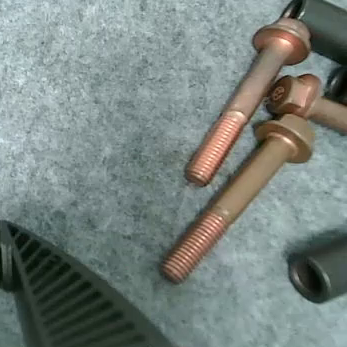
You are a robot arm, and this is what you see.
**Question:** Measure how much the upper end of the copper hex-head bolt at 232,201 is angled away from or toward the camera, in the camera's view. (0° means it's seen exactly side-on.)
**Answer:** 25 degrees away.

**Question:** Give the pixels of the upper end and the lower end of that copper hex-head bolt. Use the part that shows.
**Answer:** 302,118 and 167,278

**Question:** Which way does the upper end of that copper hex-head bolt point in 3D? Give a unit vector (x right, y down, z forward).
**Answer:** [0.60, -0.70, 0.37]

